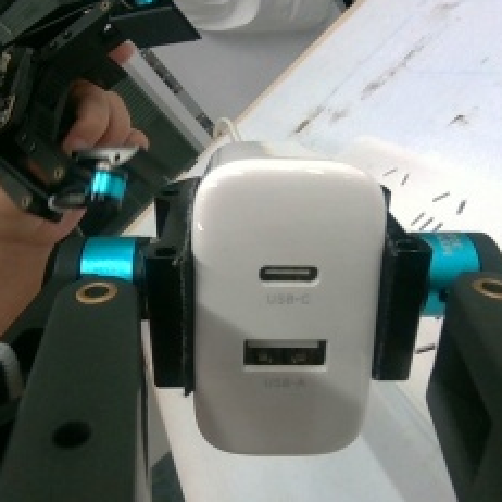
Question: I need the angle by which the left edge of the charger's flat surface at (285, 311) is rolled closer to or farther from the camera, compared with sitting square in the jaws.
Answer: farther by 2°

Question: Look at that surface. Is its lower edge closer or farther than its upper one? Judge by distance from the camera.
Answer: farther

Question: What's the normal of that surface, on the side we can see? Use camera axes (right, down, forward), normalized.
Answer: (0.02, 0.25, -0.97)

